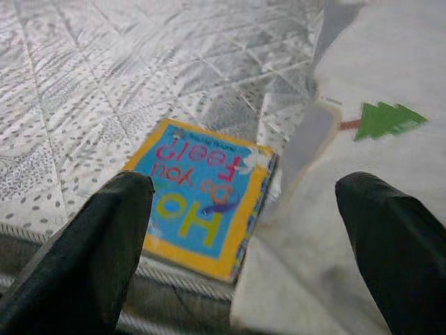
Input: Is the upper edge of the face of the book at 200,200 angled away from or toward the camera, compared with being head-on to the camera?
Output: away from the camera
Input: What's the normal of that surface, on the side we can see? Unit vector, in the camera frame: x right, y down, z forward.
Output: x=0.04, y=-0.68, z=-0.73
